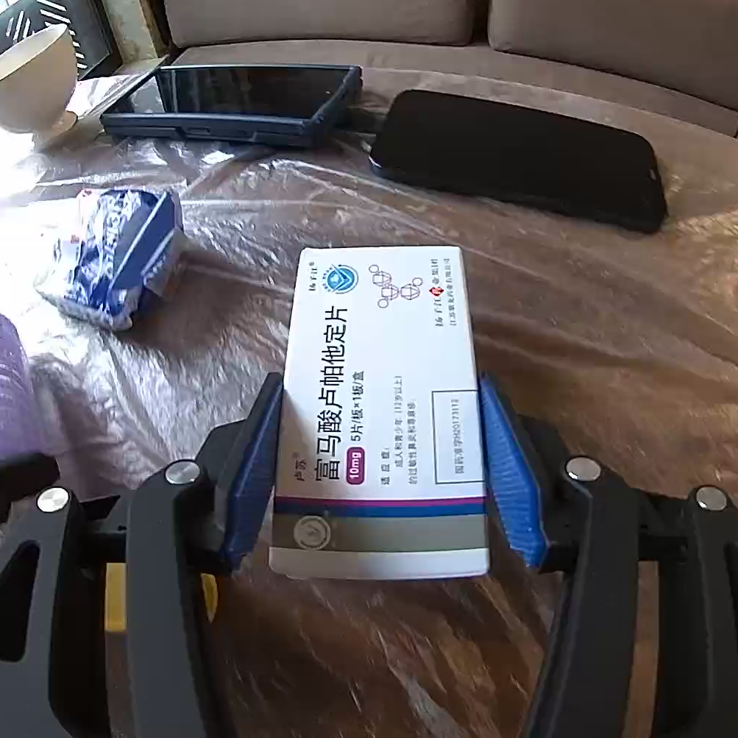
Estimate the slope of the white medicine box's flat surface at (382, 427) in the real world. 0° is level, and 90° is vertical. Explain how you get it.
Normal (right, down, forward): [-0.05, -0.40, -0.91]
Up: [-0.06, -0.40, -0.92]
Result: 1°
